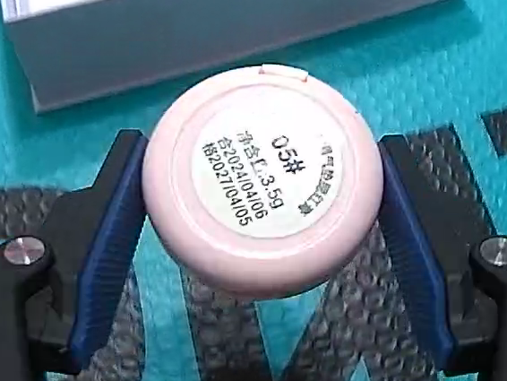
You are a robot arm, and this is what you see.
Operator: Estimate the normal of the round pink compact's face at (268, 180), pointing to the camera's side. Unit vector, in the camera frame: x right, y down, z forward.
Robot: x=0.03, y=-0.33, z=-0.94
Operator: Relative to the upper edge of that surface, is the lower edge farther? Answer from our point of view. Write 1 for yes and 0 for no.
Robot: 0
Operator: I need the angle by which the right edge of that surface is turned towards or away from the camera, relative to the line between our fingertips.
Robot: 1° away
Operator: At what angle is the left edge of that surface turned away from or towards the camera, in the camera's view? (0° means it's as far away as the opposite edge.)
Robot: 3° towards
